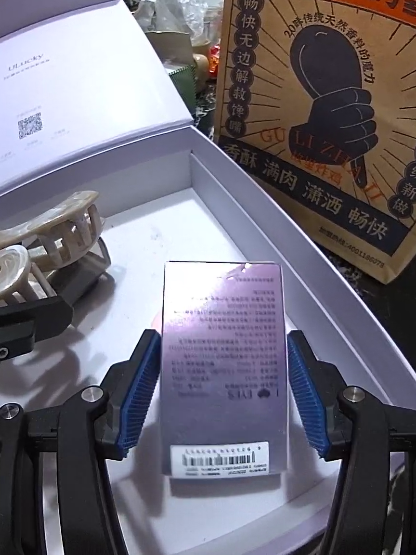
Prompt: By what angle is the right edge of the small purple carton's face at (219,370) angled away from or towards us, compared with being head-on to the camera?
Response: 3 degrees away from us

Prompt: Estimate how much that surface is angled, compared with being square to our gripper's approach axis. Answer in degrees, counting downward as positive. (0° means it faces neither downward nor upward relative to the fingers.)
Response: -38

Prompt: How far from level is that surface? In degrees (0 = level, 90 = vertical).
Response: 15 degrees

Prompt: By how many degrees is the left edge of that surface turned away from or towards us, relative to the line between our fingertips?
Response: 4 degrees towards us

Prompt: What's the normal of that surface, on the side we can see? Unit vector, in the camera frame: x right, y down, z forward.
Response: x=0.02, y=-0.33, z=-0.95

